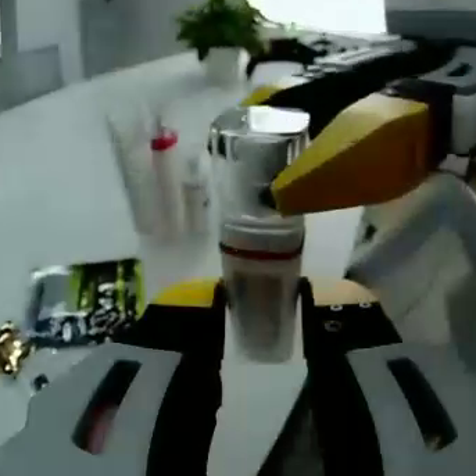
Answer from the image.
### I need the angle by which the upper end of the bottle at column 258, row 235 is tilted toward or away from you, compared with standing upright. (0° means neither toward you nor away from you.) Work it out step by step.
Ends: upper column 249, row 107; lower column 267, row 362
Axis, lower to upper (right, down, forward): (-0.09, -0.83, -0.55)
Up: (0.00, -0.71, -0.71)
Result: 10° away.

